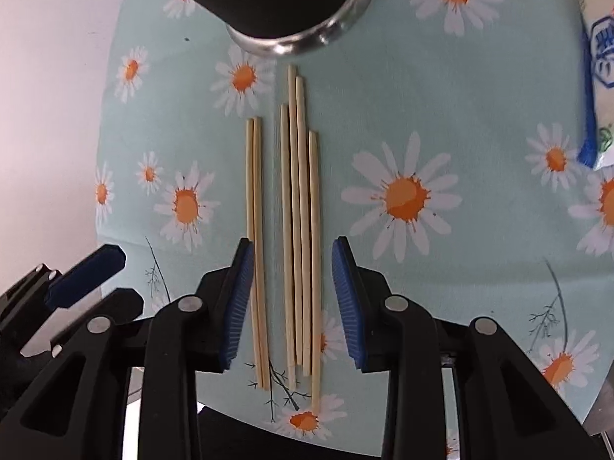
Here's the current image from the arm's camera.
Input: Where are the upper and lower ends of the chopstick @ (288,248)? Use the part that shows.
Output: (284,104) and (292,390)
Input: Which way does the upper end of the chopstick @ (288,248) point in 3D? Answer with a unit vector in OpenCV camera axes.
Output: [-0.03, -0.99, -0.11]
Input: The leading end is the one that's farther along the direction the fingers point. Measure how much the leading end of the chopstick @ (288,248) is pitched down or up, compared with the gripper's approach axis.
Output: 71° up
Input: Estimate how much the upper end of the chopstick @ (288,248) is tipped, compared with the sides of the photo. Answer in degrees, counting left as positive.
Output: 2
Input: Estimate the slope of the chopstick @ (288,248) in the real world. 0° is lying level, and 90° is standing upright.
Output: 0°
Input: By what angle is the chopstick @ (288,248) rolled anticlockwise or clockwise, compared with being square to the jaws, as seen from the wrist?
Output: 2° anticlockwise
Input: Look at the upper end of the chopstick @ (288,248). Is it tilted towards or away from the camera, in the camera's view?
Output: towards the camera
